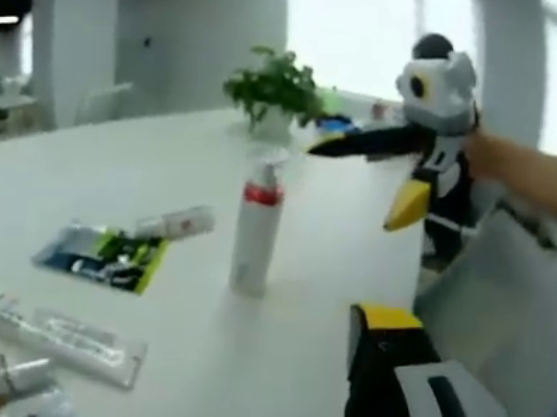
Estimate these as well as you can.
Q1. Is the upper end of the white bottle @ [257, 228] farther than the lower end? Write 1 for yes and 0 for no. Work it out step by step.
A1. Ends: upper [267, 162]; lower [243, 293]
Axis, lower to upper (right, down, forward): (0.17, -0.91, -0.39)
Result: 0

